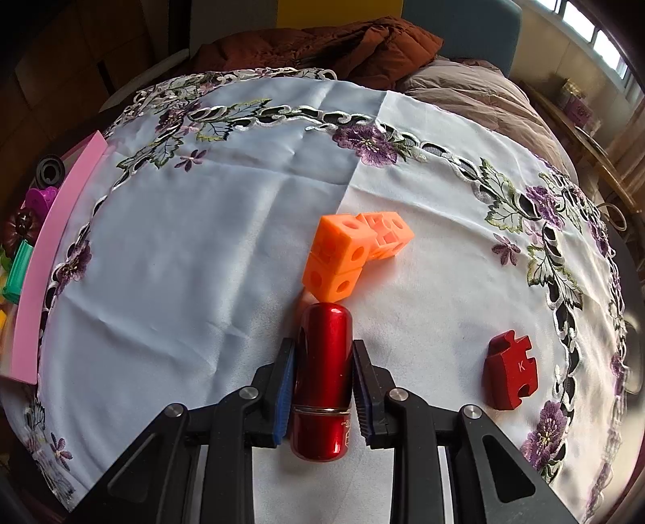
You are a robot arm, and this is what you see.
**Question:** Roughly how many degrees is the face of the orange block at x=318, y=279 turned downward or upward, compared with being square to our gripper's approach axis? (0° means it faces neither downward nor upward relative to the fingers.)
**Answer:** 10 deg down

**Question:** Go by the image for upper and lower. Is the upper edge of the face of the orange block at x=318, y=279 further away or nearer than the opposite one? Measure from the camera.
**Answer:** nearer

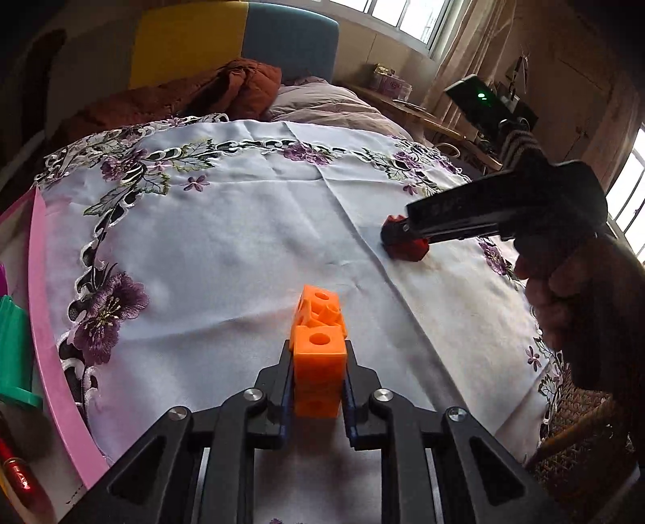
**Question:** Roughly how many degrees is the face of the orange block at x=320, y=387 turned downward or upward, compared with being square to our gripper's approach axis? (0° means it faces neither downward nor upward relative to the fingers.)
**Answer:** 4 deg down

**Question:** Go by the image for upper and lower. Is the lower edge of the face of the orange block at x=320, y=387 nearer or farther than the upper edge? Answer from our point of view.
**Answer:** farther

